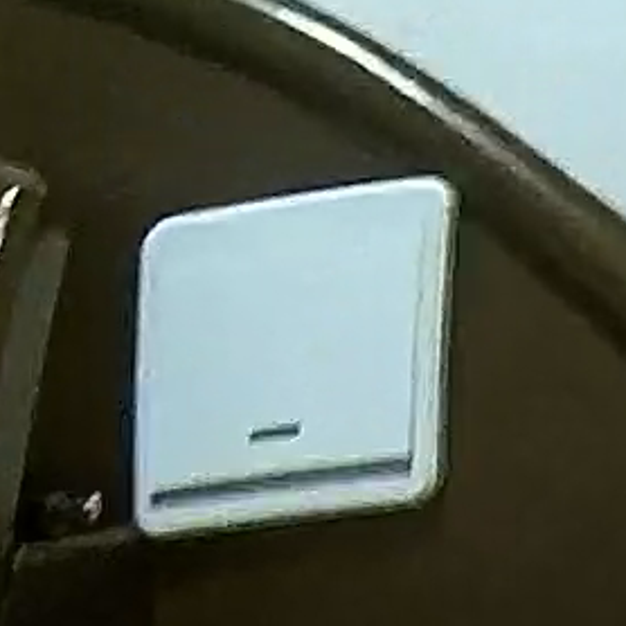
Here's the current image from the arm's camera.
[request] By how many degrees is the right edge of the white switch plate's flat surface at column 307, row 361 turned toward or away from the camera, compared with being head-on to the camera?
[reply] 16° toward
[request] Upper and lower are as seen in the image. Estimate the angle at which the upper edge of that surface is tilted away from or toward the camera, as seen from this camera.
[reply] 3° away
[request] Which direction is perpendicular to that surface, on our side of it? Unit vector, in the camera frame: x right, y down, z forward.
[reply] [-0.28, -0.09, -0.96]
